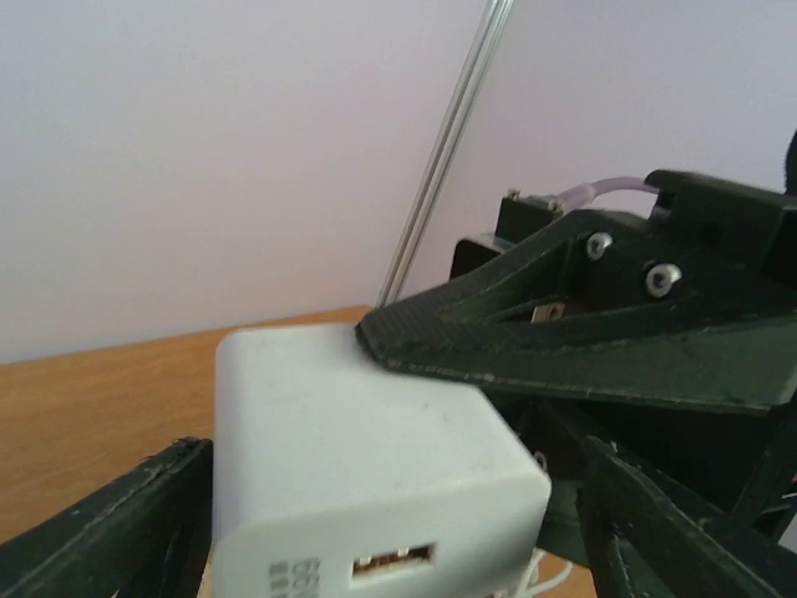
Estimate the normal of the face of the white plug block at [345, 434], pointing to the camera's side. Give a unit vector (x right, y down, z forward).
[0.08, -0.87, -0.49]
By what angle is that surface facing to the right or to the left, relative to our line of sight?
1° right.
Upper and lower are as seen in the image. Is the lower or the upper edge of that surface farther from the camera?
Upper.
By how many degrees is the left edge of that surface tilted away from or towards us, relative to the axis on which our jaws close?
4° towards.
